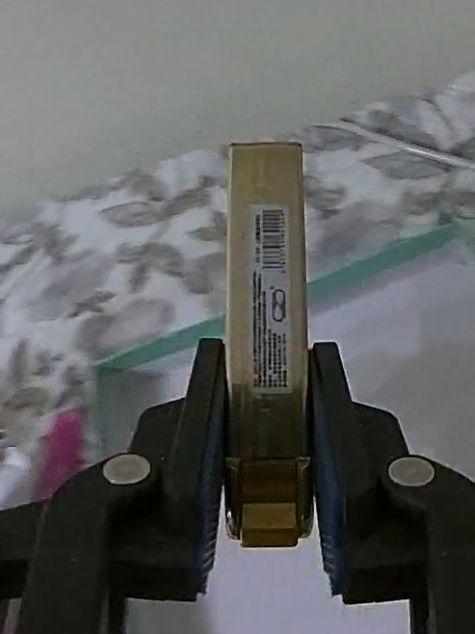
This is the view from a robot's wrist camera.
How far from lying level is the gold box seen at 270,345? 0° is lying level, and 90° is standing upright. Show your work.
Ends: lower 272,548; upper 267,141
Axis, upper to lower (right, down, forward): x=-0.01, y=0.97, z=-0.23
Up: x=-0.32, y=-0.52, z=-0.79
Result: 19 deg
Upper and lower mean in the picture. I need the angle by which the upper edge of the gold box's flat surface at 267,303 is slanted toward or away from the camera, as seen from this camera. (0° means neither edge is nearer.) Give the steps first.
Normal (right, down, forward): x=-0.06, y=-0.24, z=-0.97
Result: Away by 15 deg
